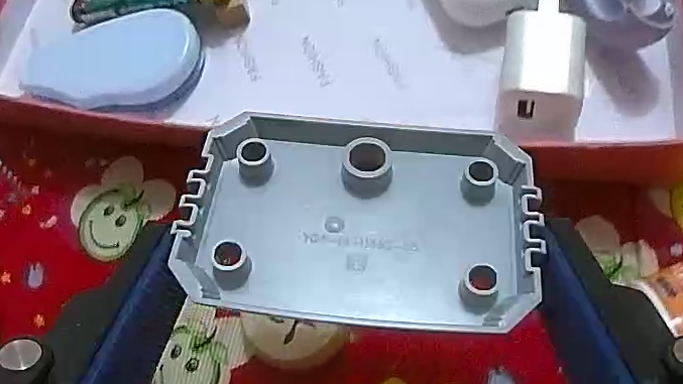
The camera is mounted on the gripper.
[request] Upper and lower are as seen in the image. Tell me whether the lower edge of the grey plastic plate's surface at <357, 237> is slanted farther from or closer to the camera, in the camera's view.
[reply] closer to the camera
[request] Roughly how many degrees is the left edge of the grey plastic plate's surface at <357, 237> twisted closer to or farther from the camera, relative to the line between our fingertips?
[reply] closer to the camera by 1°
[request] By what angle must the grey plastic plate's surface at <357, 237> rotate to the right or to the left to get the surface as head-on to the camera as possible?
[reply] turn it to the left by 1°
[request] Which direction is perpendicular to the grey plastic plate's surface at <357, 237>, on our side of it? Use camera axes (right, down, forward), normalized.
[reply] (0.00, -0.49, -0.87)
